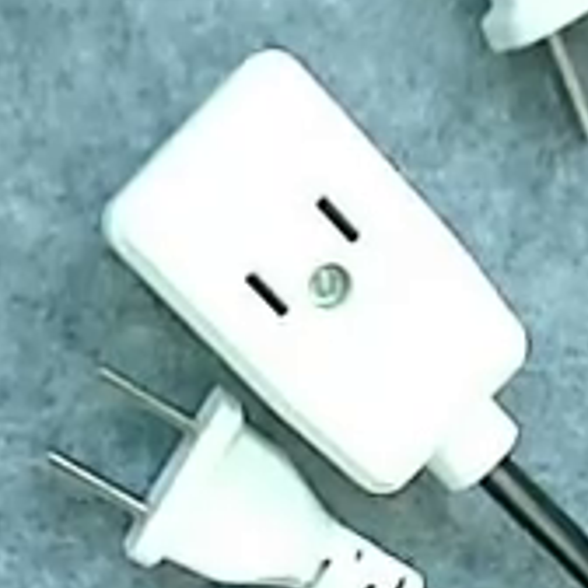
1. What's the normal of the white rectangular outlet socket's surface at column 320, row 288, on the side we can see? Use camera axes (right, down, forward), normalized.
(0.21, 0.05, -0.98)
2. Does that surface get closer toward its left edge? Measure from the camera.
Yep.
